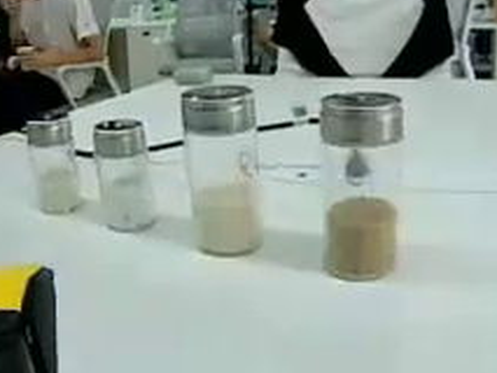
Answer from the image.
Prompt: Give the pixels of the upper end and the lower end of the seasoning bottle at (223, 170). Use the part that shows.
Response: (216, 86) and (232, 254)

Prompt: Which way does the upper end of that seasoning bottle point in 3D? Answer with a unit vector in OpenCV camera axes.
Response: x=-0.07, y=-0.93, z=-0.36

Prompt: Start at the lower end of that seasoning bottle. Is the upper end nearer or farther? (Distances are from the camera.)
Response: Nearer

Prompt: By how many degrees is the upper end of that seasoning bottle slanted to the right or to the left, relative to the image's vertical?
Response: 6 deg left

